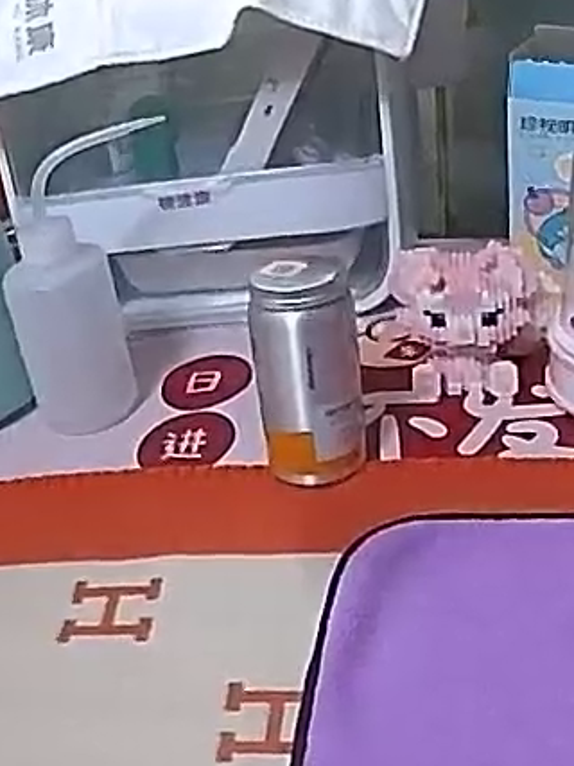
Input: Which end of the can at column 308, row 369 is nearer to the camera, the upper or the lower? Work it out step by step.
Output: Ends: upper column 299, row 255; lower column 318, row 484
Axis, lower to upper (right, down, forward): x=-0.09, y=-0.92, z=-0.39
Result: upper
